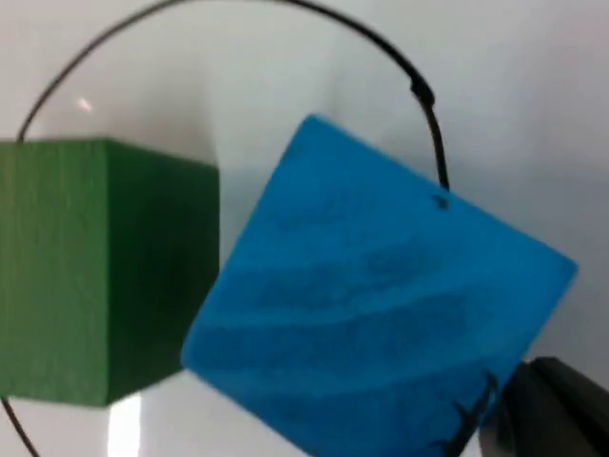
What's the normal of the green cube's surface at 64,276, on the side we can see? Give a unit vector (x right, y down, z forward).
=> (-0.25, -0.04, -0.97)
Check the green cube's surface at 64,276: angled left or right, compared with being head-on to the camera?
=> left
